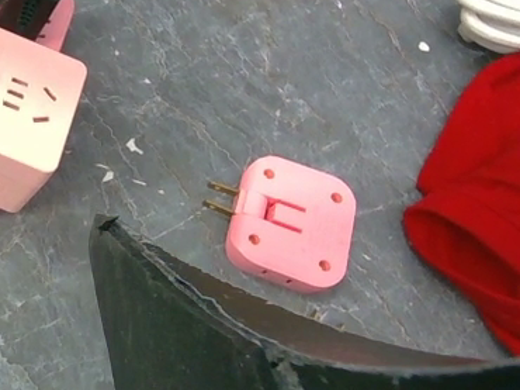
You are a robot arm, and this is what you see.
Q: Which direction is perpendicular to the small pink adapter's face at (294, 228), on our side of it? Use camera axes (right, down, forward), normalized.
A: [0.37, -0.37, -0.85]
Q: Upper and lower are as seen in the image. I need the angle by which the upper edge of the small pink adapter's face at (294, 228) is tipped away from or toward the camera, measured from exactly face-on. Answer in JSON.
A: {"direction": "away", "degrees": 21}
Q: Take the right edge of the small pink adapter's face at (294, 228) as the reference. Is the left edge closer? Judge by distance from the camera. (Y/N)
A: Y
